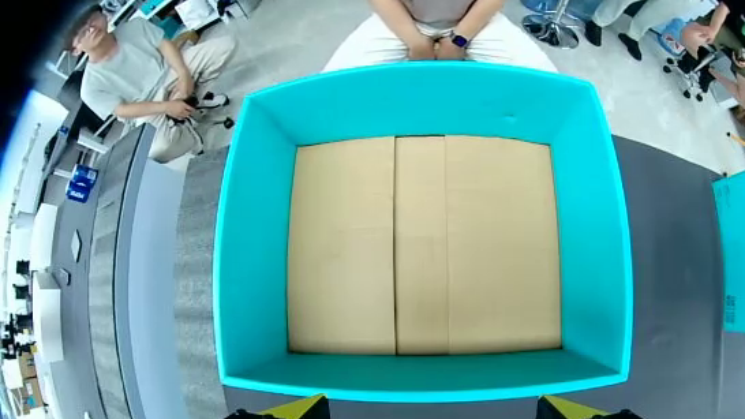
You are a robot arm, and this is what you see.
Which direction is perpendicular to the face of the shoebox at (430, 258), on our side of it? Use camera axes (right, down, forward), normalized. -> x=-0.19, y=-0.28, z=-0.94
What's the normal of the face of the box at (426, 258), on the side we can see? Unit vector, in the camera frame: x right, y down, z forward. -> x=-0.19, y=-0.28, z=-0.94
